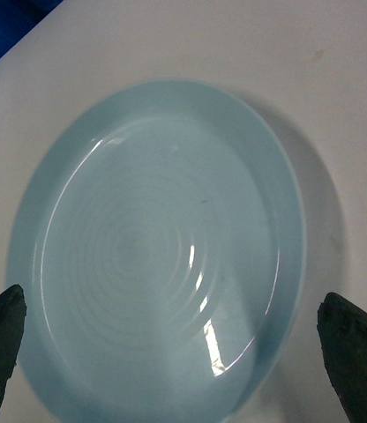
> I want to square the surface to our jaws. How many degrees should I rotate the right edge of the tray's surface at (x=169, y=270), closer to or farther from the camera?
turn it farther from the camera by 36°
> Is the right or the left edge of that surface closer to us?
the right edge
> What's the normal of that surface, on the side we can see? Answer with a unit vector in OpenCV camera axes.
[-0.49, -0.25, -0.84]
